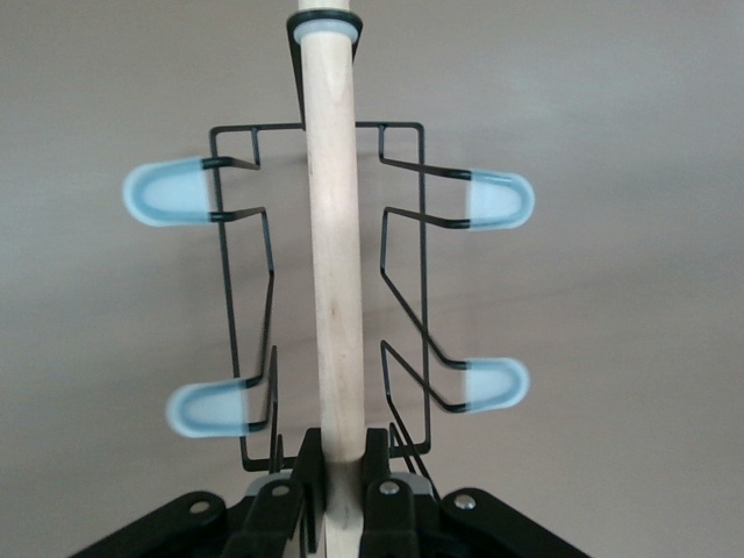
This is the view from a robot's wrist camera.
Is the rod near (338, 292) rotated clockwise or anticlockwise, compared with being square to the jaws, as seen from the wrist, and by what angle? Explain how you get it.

Ends: lower (349, 557); upper (327, 32)
Axis, upper to lower (right, down, forward): x=0.03, y=0.99, z=0.13
Fingers: x=0.01, y=-0.08, z=1.00
Result: 1 degree anticlockwise.

